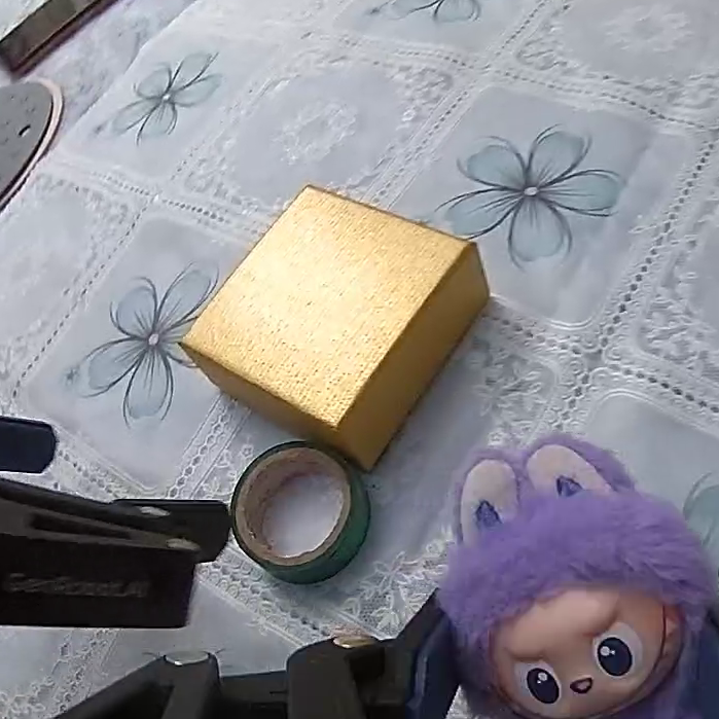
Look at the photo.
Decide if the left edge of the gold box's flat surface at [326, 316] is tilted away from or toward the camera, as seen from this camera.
Away

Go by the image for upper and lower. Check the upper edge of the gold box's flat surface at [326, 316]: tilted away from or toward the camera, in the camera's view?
Away

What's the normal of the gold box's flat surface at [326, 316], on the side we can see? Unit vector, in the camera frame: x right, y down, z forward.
x=-0.31, y=-0.49, z=-0.81

